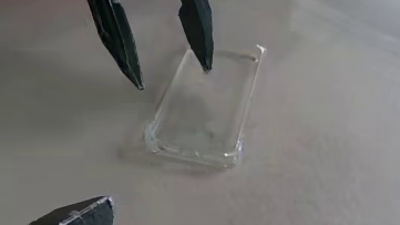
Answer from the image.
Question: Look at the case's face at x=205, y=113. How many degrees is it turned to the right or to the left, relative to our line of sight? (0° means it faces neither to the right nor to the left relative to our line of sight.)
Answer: 0 degrees

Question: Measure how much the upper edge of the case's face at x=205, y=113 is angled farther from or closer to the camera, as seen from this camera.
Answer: 46 degrees farther from the camera

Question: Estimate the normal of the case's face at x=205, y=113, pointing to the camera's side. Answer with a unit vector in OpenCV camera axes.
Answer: [-0.01, -0.72, -0.69]

